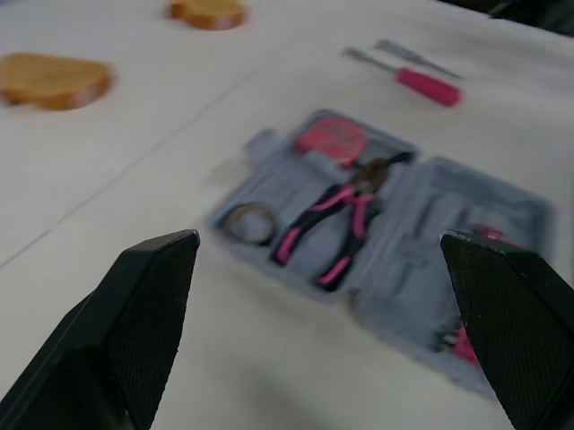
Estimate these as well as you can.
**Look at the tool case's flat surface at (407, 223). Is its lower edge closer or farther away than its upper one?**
Closer

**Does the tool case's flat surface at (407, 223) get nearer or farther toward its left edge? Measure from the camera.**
Nearer

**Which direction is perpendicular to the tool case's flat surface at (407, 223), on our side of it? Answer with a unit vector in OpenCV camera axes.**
x=0.08, y=-0.61, z=-0.79

